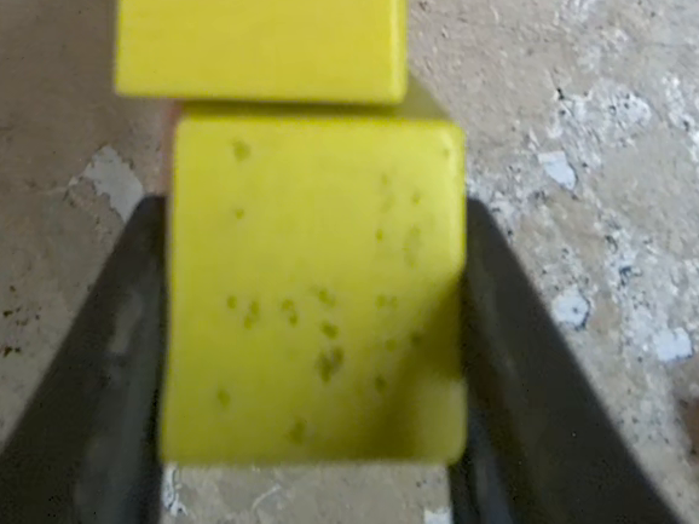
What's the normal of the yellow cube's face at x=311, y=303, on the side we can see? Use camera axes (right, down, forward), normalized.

[0.06, 0.36, -0.93]

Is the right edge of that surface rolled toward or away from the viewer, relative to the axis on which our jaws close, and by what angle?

0°

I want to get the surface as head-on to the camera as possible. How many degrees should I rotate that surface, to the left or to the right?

turn it to the left by 1°

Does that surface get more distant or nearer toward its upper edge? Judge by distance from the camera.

nearer

